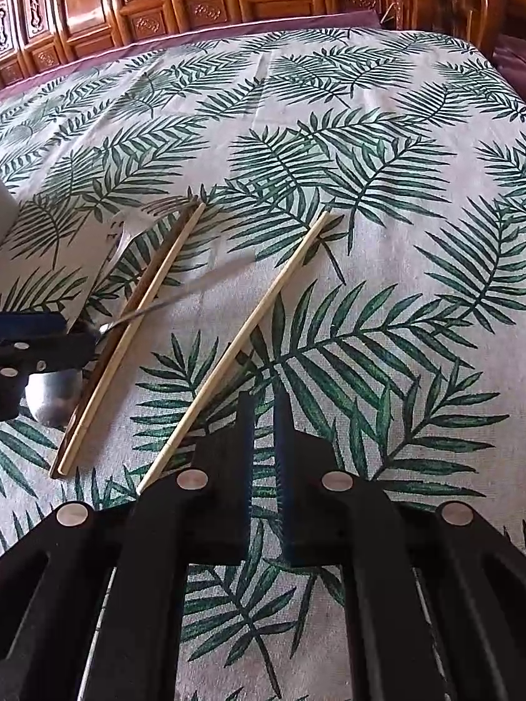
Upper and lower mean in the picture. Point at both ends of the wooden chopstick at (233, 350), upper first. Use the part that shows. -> (328, 209) and (139, 491)
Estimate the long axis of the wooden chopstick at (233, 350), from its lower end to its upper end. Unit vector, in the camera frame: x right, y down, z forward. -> x=0.51, y=-0.80, z=0.33
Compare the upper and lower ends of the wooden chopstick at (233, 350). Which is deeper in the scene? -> The upper end
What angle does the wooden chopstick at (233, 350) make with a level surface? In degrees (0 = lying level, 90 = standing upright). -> 0°
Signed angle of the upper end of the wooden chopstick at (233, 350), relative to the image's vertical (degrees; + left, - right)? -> -34
